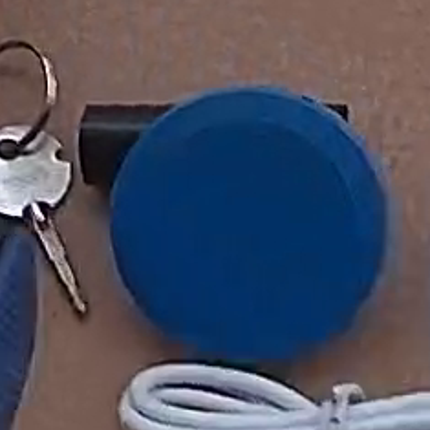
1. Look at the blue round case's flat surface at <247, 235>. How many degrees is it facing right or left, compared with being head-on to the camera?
Left by 8°
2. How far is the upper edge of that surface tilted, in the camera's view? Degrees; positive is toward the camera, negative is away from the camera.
9
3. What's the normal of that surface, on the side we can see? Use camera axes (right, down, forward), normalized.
(-0.17, 0.14, -0.98)
